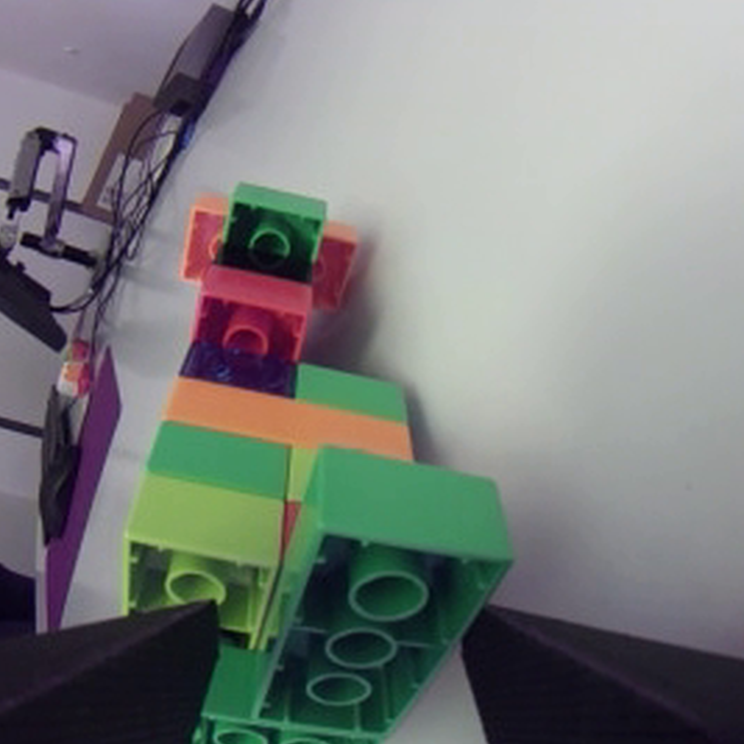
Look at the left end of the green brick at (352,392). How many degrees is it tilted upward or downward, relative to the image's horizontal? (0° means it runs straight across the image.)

Up by 14 degrees

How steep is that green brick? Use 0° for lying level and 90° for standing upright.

66 degrees

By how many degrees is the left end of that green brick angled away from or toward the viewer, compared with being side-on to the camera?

Toward by 6 degrees

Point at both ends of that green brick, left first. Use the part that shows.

(296,379) and (409,406)

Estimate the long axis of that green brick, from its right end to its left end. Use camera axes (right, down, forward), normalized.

[-0.96, -0.24, -0.13]

